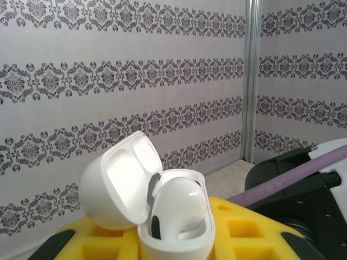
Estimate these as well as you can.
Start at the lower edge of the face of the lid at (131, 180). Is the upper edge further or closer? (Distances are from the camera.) further
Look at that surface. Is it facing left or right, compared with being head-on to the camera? right
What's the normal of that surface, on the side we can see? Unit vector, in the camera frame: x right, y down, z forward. [0.85, -0.51, -0.14]
